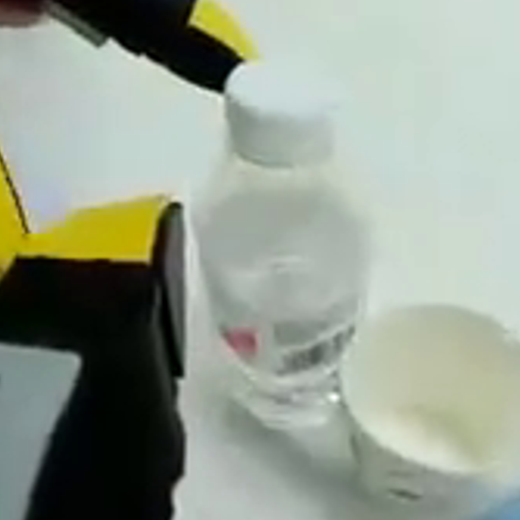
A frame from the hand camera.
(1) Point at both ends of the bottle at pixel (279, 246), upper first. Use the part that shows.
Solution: (273, 64) and (291, 425)
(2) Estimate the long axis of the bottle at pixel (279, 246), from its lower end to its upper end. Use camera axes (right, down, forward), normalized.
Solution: [-0.03, -0.76, -0.64]
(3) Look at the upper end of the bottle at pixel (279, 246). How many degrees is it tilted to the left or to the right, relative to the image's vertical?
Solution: left by 3 degrees
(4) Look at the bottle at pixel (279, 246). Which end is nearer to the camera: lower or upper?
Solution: upper
